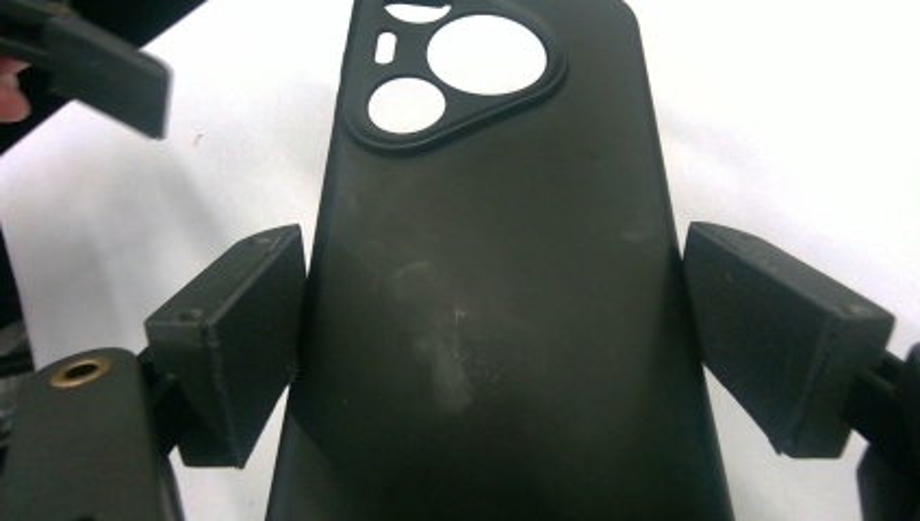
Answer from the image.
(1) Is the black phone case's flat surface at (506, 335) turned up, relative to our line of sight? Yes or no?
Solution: yes
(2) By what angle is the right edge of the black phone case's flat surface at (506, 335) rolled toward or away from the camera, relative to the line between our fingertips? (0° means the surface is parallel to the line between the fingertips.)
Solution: 1 degree toward the camera
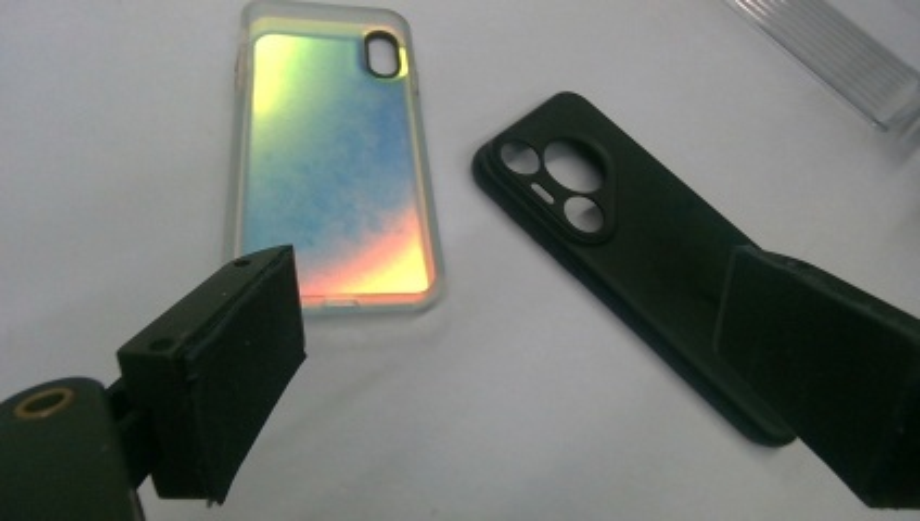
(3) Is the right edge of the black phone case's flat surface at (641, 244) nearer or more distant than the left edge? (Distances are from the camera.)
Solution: more distant
